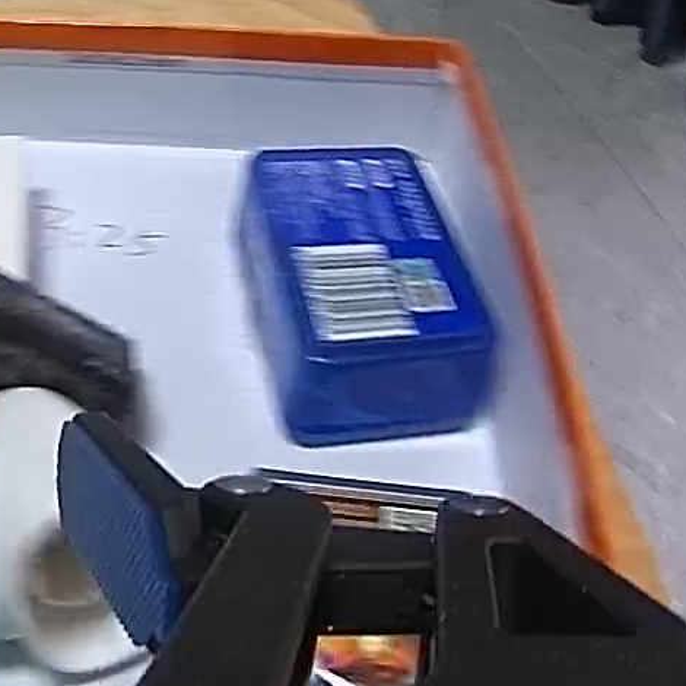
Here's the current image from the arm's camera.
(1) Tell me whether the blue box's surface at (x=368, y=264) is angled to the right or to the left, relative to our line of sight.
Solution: right
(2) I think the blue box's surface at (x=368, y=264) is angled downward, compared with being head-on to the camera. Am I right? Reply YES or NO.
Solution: NO
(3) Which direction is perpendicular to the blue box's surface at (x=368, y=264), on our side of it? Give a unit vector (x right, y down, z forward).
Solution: (0.18, -0.69, -0.71)
